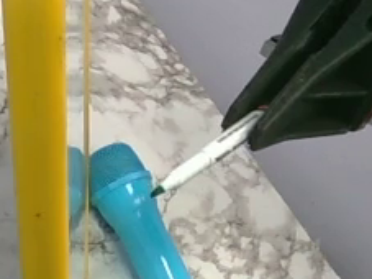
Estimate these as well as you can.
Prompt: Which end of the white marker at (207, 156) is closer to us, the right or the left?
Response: left

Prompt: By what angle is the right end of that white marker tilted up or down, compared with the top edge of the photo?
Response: 36 deg up

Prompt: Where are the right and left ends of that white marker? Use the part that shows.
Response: (264, 114) and (152, 197)

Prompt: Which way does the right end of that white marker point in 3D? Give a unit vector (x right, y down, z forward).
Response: [0.68, -0.48, 0.56]

